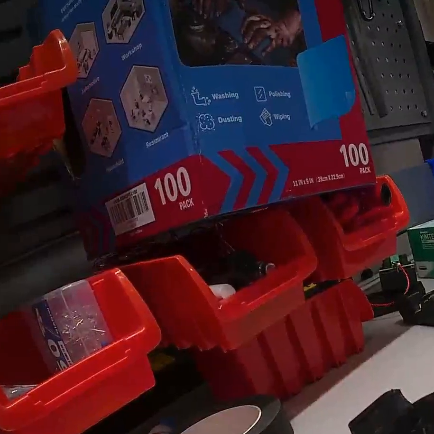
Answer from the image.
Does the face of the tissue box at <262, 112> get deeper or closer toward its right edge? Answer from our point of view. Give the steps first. Normal (right, down, forward): x=0.58, y=-0.18, z=-0.79
Result: Deeper.
